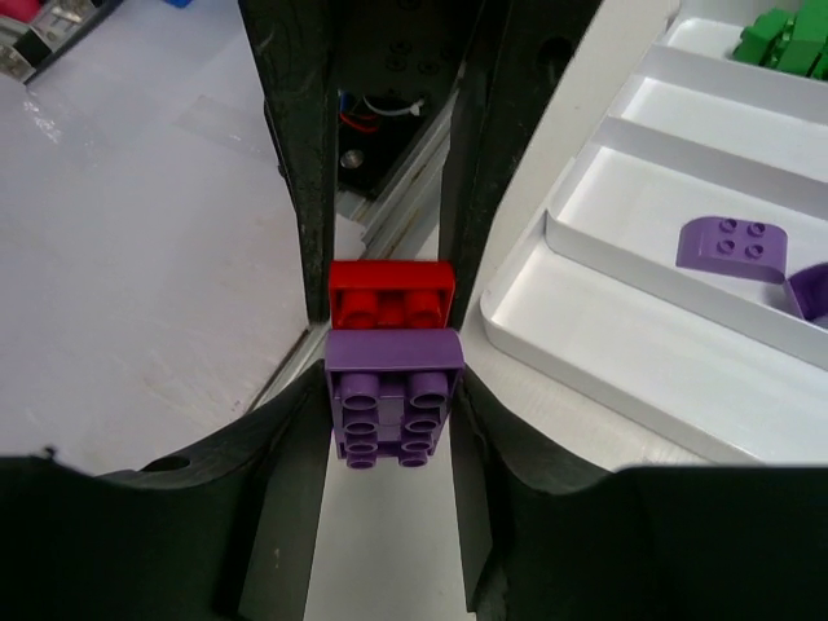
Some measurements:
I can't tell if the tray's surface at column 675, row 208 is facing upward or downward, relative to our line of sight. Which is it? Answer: Upward
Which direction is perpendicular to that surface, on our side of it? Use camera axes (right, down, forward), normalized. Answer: x=-0.19, y=-0.41, z=-0.89
